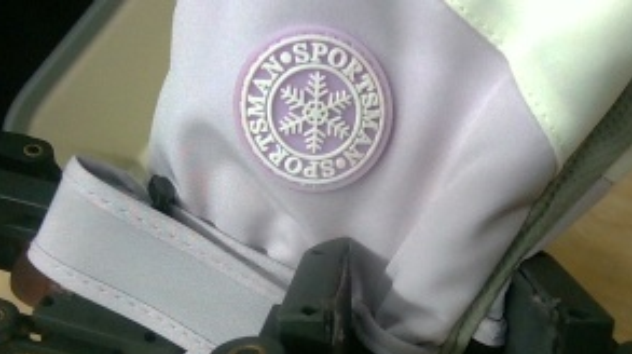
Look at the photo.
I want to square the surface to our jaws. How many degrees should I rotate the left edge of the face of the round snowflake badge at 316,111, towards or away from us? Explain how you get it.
Normal (right, down, forward): [-0.23, 0.20, -0.95]
Line between the fingertips: [0.99, 0.00, -0.12]
Result: turn it 7 degrees towards us

